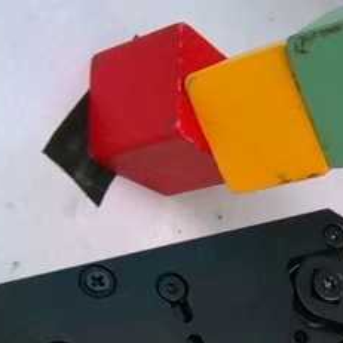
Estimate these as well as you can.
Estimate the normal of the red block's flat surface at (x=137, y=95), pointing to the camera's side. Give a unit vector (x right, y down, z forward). (-0.69, -0.30, -0.66)
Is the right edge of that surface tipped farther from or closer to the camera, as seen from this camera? Closer.
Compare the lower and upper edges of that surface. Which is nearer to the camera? Lower.
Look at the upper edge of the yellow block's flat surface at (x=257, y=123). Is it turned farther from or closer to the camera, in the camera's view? Closer.
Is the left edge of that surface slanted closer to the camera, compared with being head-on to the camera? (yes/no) No.
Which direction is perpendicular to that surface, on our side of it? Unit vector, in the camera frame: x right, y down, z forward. (-0.53, 0.37, -0.76)
